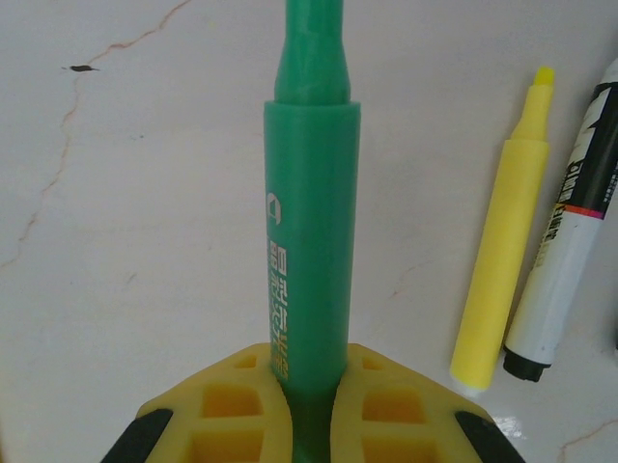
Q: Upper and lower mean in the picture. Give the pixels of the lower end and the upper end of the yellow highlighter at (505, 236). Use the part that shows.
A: (465, 392) and (547, 67)
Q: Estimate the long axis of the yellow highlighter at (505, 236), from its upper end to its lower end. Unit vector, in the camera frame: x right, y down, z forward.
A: x=-0.18, y=0.98, z=0.12
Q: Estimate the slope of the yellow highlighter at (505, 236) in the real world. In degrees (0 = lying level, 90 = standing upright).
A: 2 deg.
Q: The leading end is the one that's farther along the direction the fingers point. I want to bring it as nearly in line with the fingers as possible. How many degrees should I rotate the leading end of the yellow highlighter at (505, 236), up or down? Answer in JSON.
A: {"turn": "down", "degrees": 70}
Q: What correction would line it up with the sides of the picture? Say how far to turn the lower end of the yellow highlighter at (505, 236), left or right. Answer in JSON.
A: {"turn": "right", "degrees": 14}
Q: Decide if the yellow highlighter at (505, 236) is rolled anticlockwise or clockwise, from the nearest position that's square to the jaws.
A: Clockwise.
